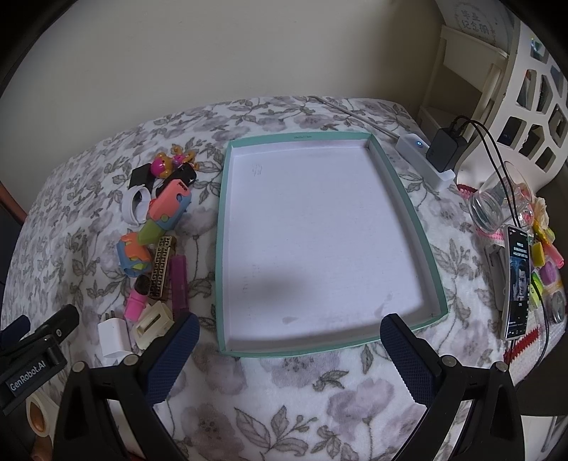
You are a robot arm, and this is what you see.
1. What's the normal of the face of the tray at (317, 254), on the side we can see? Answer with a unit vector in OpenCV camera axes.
[-0.05, -0.52, -0.85]
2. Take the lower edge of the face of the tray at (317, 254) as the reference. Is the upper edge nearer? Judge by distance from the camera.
no
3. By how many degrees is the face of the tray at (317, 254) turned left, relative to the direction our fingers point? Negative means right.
3
